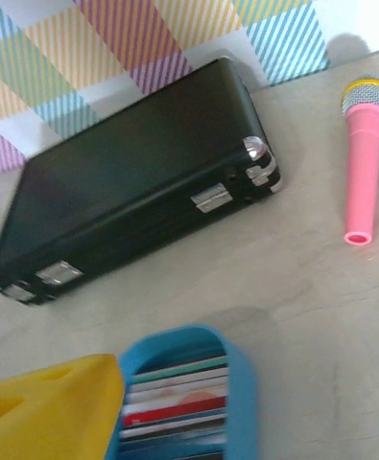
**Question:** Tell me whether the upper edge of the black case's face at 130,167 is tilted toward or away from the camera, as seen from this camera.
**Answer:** Away

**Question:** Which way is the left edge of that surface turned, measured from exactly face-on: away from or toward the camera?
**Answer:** Away

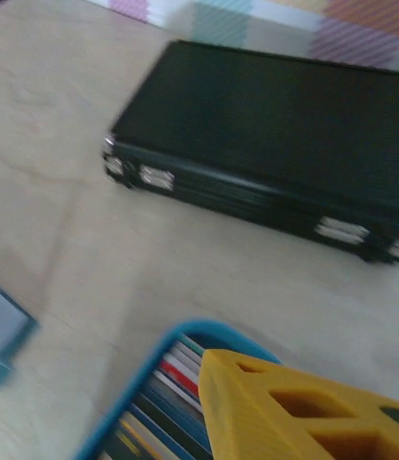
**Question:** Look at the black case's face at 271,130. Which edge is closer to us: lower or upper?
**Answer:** Lower

